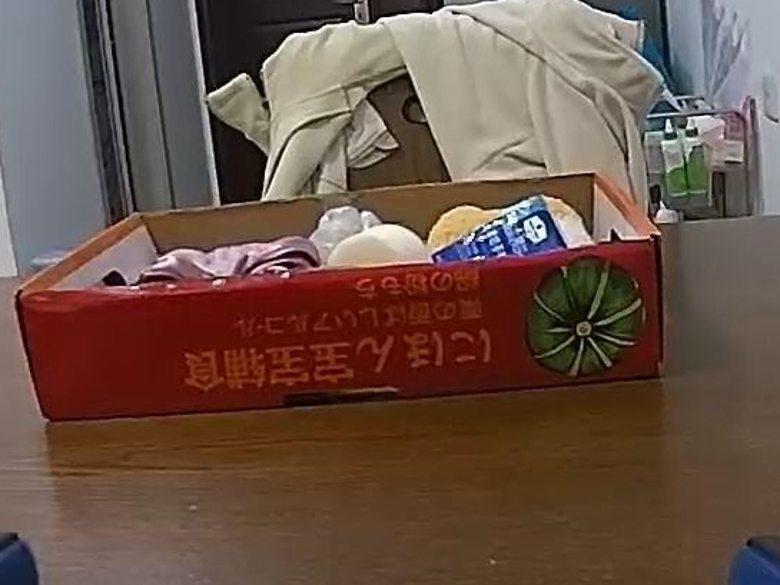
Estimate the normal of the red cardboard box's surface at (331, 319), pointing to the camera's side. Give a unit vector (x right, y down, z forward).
(-0.08, 0.27, -0.96)
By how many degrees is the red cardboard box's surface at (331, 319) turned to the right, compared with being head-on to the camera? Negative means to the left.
-8
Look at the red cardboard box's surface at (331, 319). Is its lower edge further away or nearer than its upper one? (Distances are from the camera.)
further away
